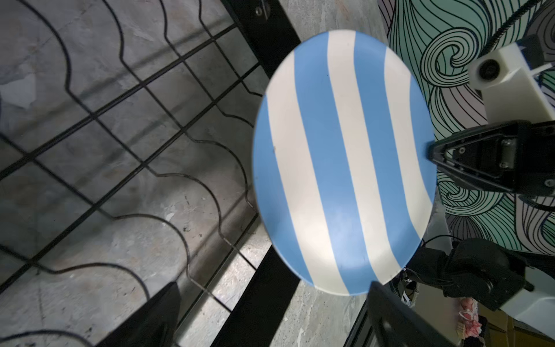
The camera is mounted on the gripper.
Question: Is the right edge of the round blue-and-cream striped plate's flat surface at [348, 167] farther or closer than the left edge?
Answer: Farther

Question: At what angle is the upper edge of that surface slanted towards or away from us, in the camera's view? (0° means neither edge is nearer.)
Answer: 1° towards

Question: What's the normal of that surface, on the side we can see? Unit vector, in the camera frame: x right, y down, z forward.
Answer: (0.40, 0.03, -0.91)

